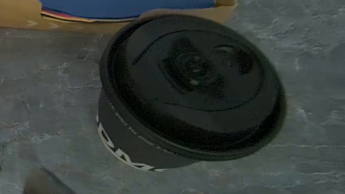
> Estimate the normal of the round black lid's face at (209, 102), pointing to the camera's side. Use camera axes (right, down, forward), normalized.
(0.35, -0.39, -0.85)
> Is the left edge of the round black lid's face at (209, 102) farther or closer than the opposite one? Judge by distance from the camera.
Closer.
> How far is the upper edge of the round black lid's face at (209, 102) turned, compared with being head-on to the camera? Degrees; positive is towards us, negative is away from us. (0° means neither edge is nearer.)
-25
